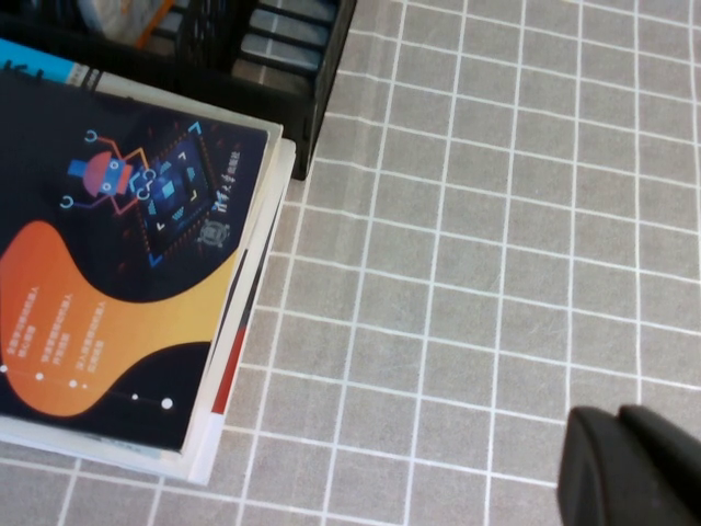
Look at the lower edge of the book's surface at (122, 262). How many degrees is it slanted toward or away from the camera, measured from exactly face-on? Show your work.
Normal (right, down, forward): x=0.12, y=-0.34, z=-0.93
Result: 20° toward
